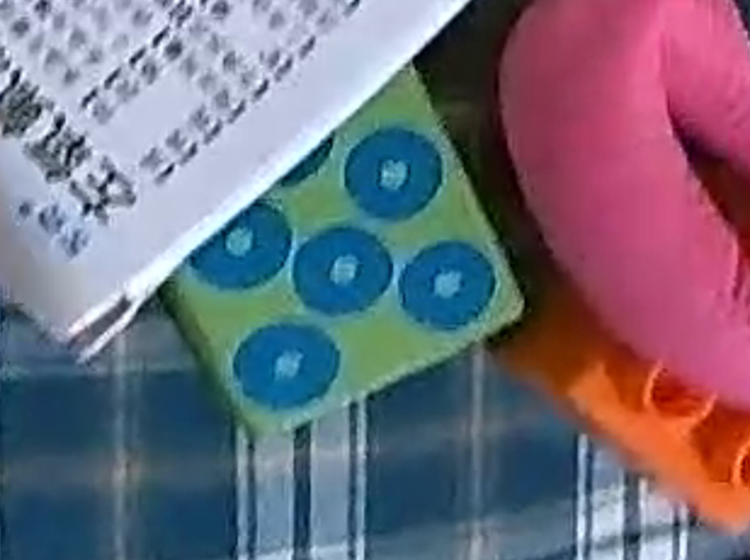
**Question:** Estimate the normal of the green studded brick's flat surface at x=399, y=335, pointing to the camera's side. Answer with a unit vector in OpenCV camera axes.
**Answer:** x=0.31, y=0.22, z=-0.92

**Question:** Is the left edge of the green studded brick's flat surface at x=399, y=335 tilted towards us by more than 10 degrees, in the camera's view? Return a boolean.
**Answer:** True

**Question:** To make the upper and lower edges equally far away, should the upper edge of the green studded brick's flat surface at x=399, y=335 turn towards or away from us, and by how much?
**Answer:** Turn it 16 degrees away from us

